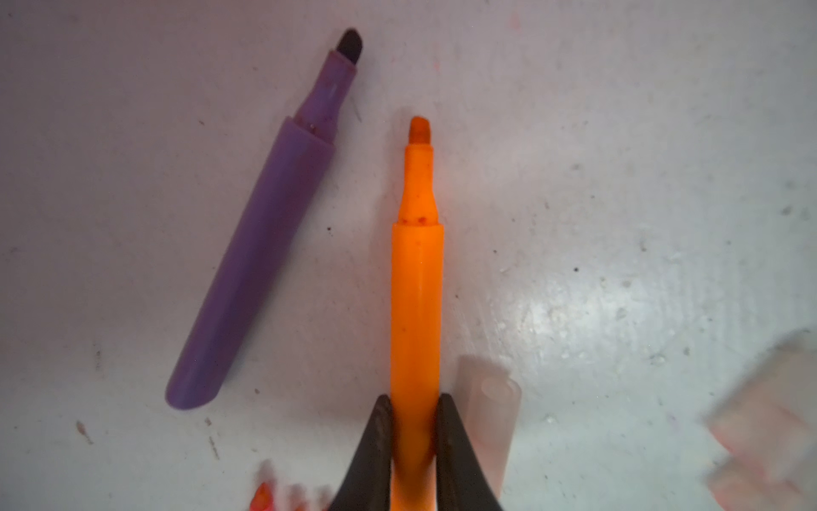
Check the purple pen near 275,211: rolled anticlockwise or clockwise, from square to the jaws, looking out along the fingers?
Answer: Clockwise.
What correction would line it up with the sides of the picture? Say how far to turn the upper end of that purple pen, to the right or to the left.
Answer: Turn it 25° left.
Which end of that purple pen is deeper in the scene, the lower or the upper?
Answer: Lower.
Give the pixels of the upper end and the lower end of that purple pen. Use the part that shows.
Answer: 358,33 and 181,409
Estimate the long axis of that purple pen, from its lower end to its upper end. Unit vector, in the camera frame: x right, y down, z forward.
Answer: x=0.52, y=-0.83, z=-0.21
